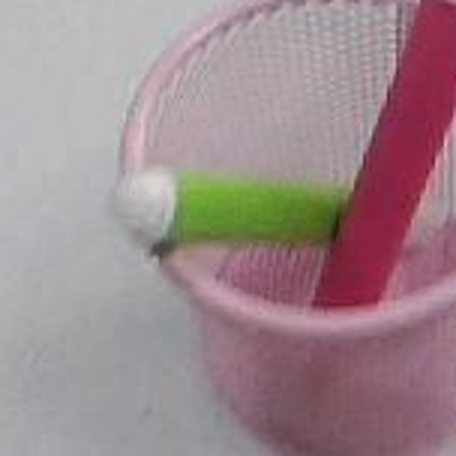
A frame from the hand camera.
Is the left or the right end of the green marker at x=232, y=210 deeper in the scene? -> right
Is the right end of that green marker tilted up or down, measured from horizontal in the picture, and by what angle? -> down by 1°
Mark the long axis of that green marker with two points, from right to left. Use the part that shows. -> x=349, y=212 and x=114, y=208
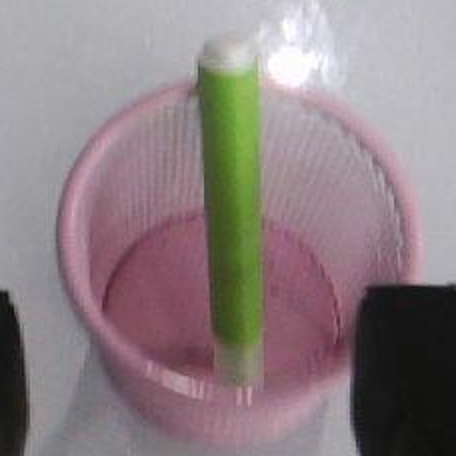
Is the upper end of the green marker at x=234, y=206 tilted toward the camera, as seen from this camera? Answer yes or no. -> yes
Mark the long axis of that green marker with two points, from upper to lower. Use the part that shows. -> x=228, y=35 and x=240, y=385
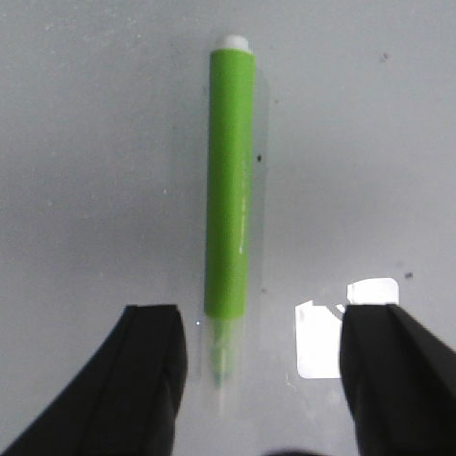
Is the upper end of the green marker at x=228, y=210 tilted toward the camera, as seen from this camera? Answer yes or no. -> yes
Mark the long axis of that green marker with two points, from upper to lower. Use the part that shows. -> x=234, y=35 and x=221, y=385
